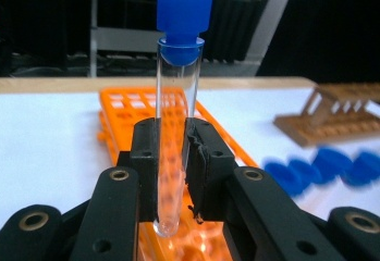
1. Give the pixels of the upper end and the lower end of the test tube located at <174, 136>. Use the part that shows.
<182, 38> and <166, 236>
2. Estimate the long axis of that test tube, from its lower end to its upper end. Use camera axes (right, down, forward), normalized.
[0.10, -0.90, -0.42]
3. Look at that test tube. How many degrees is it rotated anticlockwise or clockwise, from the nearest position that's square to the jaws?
Clockwise by 1°
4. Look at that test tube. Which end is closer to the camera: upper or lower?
Upper
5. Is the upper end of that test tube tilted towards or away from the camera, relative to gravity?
Away
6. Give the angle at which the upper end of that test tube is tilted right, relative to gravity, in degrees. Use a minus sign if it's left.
-10
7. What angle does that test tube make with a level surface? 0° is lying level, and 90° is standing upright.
77°
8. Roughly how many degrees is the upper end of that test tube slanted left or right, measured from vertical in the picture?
Right by 5°
